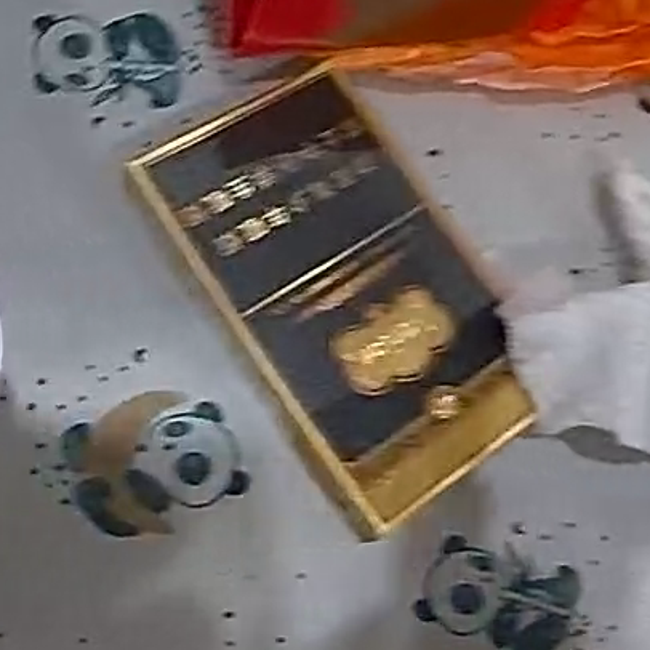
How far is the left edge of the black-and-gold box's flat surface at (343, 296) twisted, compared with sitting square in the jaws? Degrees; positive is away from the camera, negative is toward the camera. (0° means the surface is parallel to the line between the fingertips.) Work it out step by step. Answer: Normal (right, down, forward): [0.22, -0.24, -0.95]
Line between the fingertips: [1.00, 0.00, 0.00]
Result: -13
